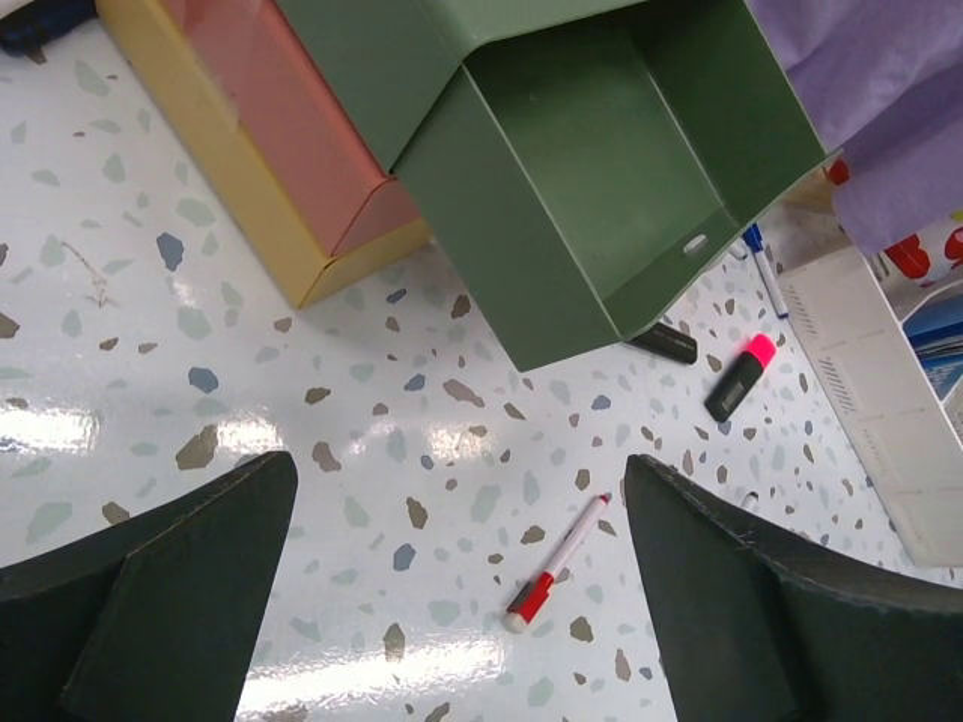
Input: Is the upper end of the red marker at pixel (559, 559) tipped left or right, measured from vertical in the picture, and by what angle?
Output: Right by 36°.
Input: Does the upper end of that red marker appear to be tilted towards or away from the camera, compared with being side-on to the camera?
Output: Away from the camera.
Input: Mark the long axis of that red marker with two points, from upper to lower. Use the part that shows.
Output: (608, 492) and (508, 630)
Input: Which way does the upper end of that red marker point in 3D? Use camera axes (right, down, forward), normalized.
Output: x=0.61, y=-0.53, z=0.59
